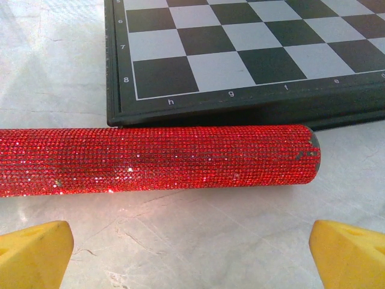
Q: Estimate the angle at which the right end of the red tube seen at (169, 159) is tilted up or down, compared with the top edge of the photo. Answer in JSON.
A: {"direction": "up", "degrees": 3}
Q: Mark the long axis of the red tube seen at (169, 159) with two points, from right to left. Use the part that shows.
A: (320, 150) and (0, 169)
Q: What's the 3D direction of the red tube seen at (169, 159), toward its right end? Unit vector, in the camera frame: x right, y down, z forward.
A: x=0.99, y=-0.05, z=0.11
